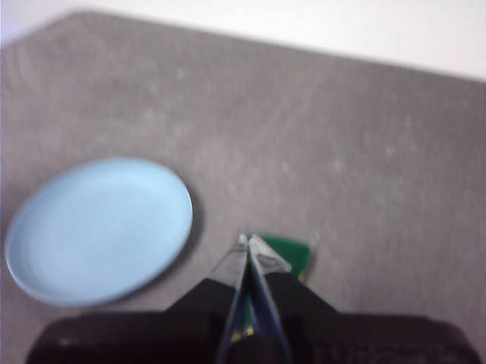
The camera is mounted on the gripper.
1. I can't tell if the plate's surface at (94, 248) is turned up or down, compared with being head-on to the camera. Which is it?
up
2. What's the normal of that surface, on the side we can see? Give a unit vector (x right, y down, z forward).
x=-0.03, y=-0.68, z=-0.73
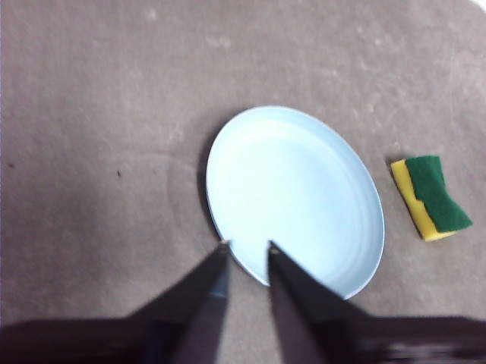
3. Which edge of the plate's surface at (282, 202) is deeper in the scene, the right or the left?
right
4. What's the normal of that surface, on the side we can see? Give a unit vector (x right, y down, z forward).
x=0.43, y=-0.40, z=-0.81
